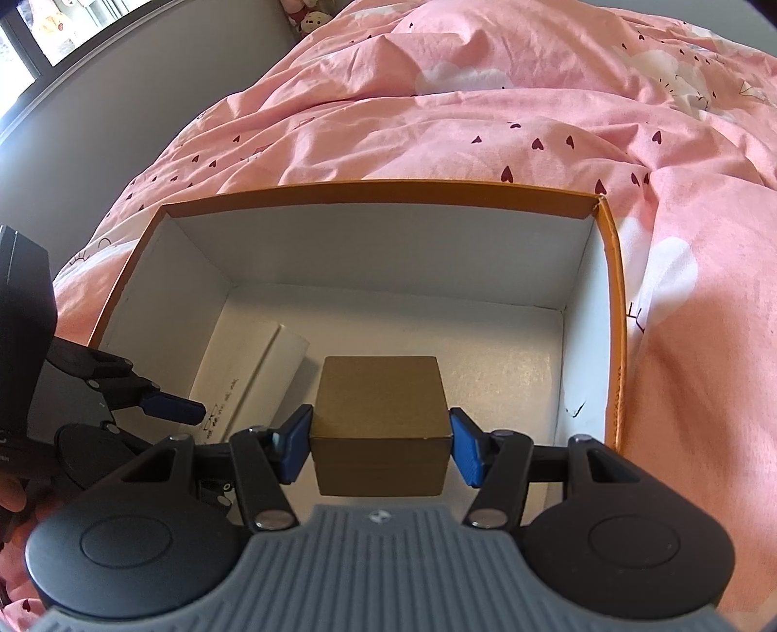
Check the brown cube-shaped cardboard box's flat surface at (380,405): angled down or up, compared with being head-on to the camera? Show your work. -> Normal (right, down, forward): (-0.01, -0.87, -0.49)
Result: up
